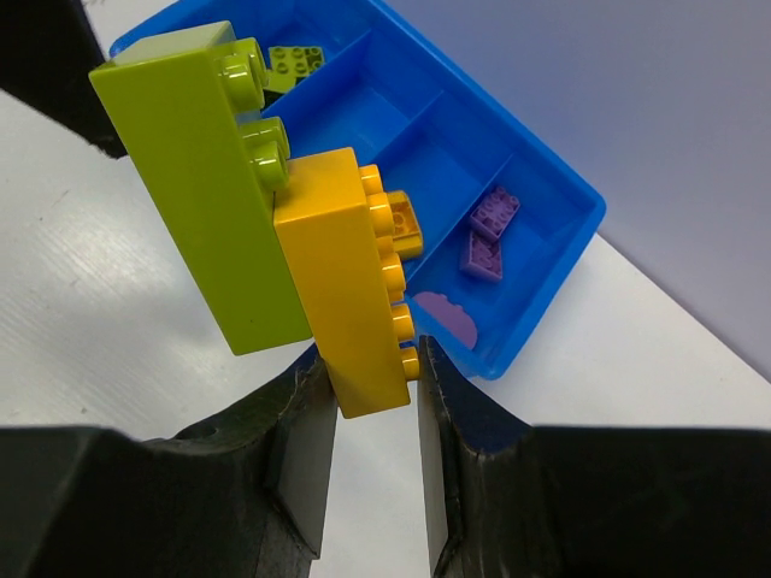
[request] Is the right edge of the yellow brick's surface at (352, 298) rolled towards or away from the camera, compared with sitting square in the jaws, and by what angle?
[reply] Away by 12 degrees.
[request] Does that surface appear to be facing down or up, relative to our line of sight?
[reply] Down.
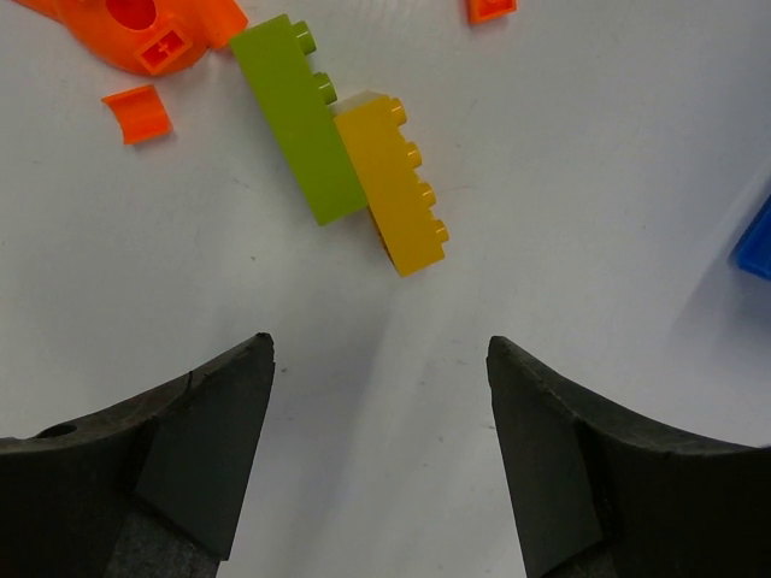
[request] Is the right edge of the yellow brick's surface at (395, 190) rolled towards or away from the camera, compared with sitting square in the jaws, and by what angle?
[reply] Away by 16 degrees.
